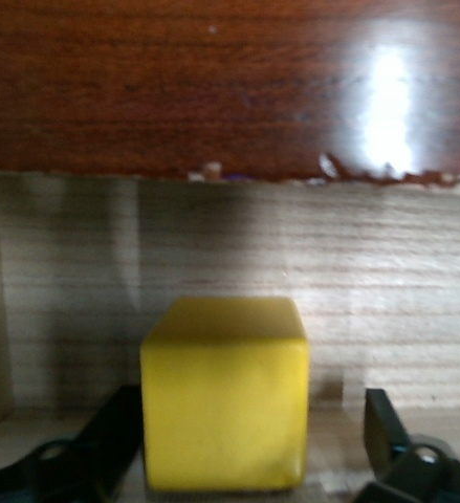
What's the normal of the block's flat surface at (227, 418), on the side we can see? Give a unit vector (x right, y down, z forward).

(-0.04, 0.13, -0.99)

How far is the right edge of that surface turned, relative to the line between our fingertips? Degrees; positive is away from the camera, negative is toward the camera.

4

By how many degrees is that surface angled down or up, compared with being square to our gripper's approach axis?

1° down

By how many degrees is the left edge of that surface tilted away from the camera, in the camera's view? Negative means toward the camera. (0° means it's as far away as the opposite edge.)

2

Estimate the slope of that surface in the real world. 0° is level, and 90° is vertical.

2°

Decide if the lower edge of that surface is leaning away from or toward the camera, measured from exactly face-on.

away from the camera

